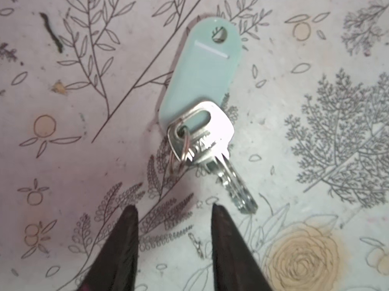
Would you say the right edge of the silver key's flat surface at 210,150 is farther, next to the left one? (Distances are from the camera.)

yes

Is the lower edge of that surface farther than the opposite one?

yes

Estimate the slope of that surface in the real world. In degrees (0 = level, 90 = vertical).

2°

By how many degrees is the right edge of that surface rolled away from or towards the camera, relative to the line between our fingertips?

away by 4°

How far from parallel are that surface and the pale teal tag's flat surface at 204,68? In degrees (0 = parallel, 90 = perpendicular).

2°

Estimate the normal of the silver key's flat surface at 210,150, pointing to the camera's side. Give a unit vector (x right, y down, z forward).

x=0.15, y=0.40, z=-0.91

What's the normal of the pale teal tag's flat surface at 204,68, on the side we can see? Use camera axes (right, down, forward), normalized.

x=0.17, y=0.37, z=-0.91

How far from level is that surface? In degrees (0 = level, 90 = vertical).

0°

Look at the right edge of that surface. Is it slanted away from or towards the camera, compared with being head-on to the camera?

away

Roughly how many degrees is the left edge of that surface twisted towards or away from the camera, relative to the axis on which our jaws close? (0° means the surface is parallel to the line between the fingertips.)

towards by 5°

